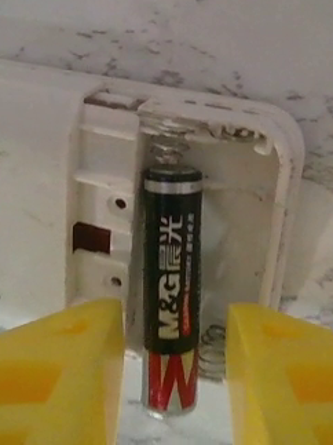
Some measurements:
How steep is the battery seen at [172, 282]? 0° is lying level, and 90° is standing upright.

3 degrees

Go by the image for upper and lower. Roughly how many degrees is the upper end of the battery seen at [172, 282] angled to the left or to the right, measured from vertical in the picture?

0 degrees

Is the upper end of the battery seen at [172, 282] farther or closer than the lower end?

closer

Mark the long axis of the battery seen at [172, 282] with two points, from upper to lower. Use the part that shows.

[173, 164] and [172, 415]

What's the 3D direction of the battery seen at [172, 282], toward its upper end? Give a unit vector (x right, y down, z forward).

[0.00, -0.92, -0.40]

